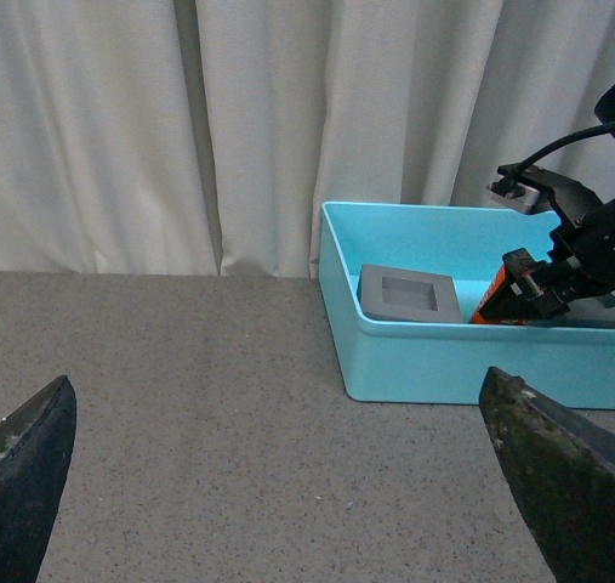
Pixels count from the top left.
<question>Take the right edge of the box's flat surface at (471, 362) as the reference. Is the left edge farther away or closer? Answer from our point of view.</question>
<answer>closer</answer>
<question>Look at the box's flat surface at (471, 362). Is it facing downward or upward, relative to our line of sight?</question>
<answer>downward</answer>
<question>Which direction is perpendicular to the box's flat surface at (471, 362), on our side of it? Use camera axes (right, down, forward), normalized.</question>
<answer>[0.08, 0.65, -0.76]</answer>
